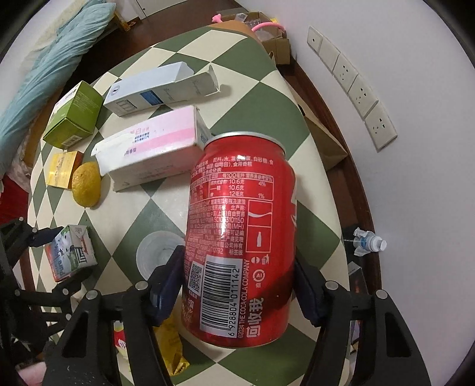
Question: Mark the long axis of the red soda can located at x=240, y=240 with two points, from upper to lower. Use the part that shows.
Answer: x=252, y=131 and x=226, y=347

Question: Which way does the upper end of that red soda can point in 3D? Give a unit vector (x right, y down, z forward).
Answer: (0.12, -0.96, 0.25)

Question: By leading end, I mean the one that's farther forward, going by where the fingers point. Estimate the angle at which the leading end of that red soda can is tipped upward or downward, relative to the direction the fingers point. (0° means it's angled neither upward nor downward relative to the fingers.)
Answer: 64° up

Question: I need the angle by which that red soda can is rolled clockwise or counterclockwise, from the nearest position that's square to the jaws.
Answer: 7° CW

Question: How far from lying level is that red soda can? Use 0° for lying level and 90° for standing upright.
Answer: 3°

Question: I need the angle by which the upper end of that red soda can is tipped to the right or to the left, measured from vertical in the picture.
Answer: 7° right

